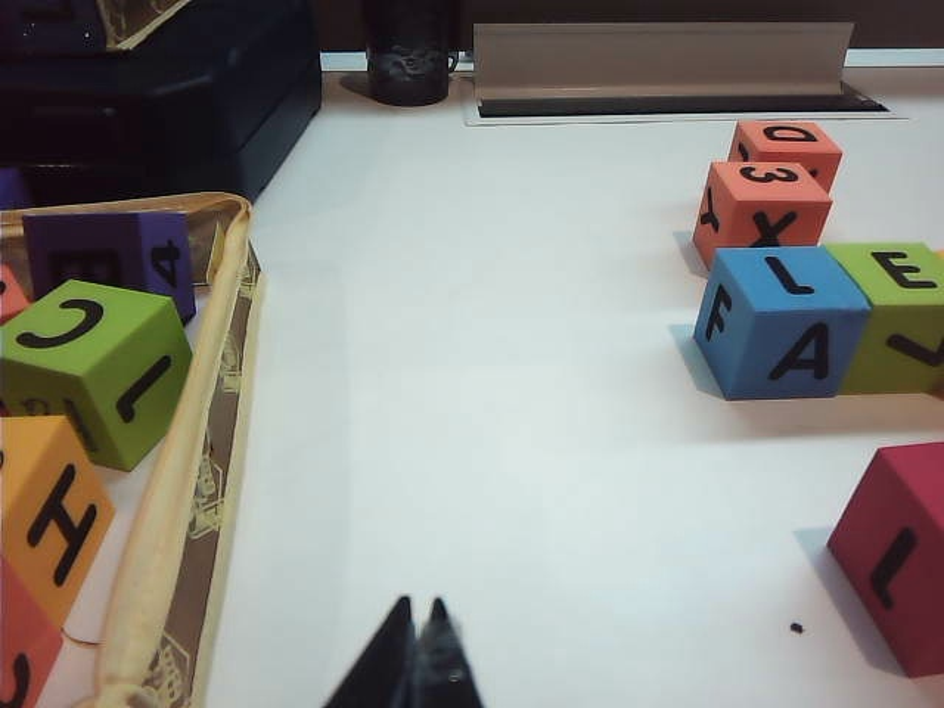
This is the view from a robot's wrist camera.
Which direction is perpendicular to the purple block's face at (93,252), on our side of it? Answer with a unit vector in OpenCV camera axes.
[0.07, 0.26, -0.96]
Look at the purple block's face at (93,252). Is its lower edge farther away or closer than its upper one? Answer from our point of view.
Farther away
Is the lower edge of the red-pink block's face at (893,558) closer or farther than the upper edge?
Farther
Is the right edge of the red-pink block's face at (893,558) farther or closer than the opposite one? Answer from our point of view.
Closer
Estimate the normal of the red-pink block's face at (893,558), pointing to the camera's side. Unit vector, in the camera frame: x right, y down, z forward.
[-0.99, 0.07, -0.07]
